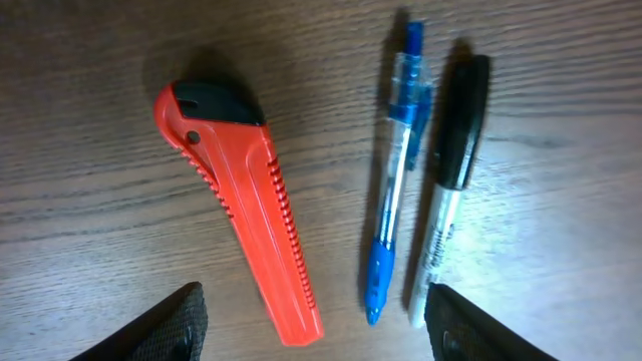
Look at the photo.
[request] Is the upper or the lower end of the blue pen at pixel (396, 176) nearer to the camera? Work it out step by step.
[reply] Ends: upper (424, 22); lower (368, 324)
Axis, lower to upper (right, down, forward): x=0.07, y=-0.90, z=-0.42
Result: the upper end
